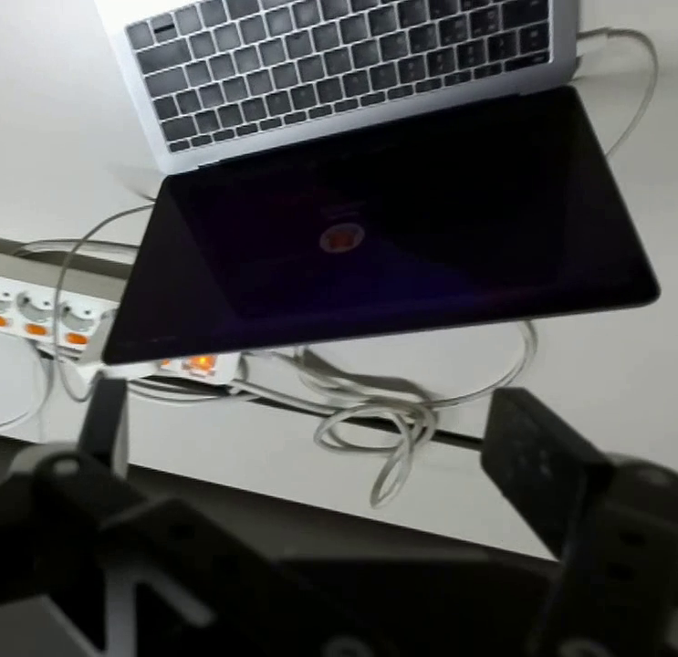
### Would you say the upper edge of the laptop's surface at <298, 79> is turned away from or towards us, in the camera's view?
Towards us

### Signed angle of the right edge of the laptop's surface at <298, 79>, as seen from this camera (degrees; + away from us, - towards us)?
-5

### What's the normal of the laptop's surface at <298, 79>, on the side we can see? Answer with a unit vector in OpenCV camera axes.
x=-0.05, y=0.63, z=-0.78

